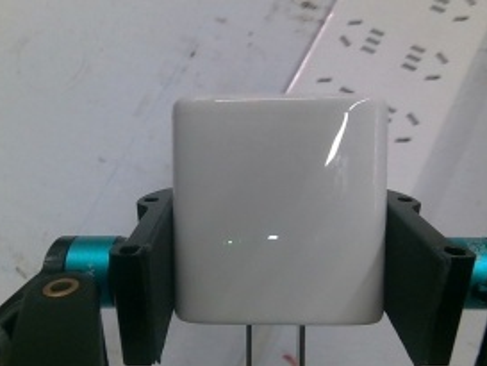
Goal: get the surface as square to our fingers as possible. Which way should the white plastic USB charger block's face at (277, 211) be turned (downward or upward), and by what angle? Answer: turn it 14 deg downward
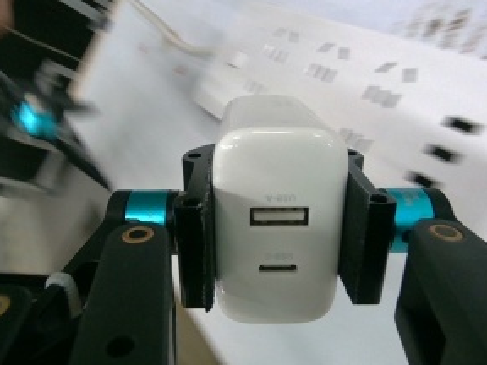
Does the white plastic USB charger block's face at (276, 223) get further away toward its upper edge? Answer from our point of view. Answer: no
